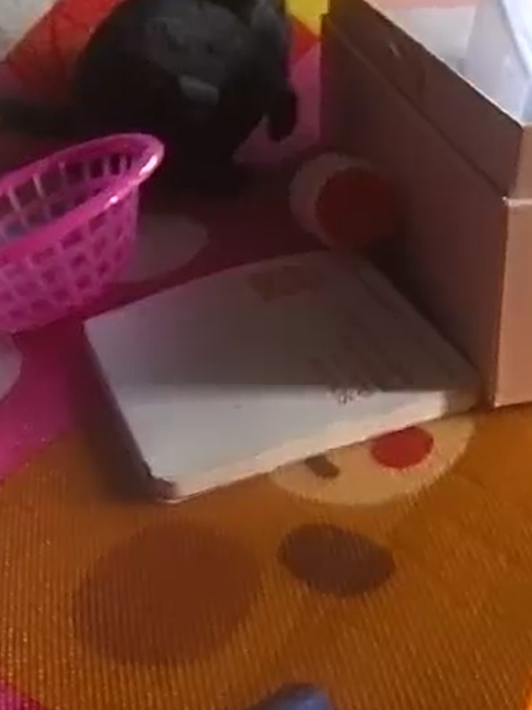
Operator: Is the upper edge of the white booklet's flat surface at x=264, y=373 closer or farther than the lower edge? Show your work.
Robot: Normal (right, down, forward): [-0.09, -0.83, -0.55]
Result: farther
